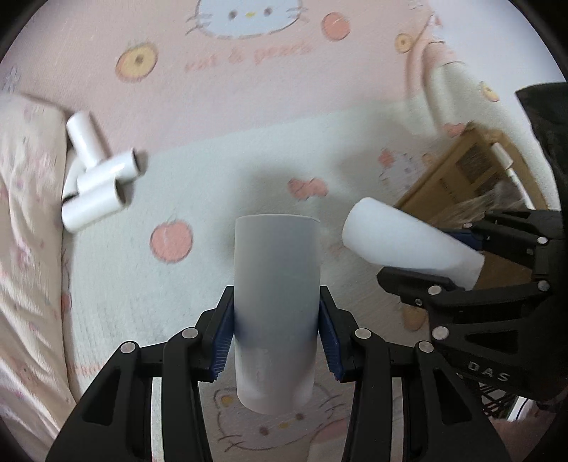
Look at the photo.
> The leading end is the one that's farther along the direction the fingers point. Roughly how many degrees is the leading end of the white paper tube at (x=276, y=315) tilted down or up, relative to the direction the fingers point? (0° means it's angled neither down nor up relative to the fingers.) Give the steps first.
Ends: upper (x=278, y=214); lower (x=274, y=414)
Axis, lower to upper (right, down, forward): (0.02, -0.99, 0.11)
Fingers: (-0.02, -0.24, 0.97)
Result: Up by 70°.
